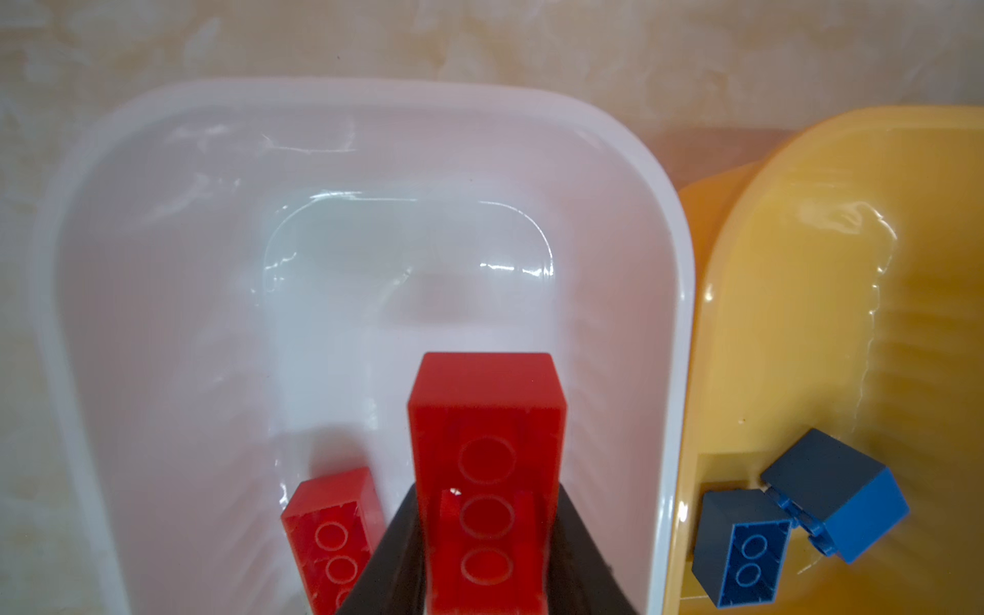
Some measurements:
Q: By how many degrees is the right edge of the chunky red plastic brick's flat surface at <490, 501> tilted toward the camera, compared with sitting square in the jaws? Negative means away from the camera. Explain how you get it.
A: Normal (right, down, forward): x=-0.02, y=0.25, z=-0.97
Line between the fingertips: x=1.00, y=0.00, z=0.03
Result: 3
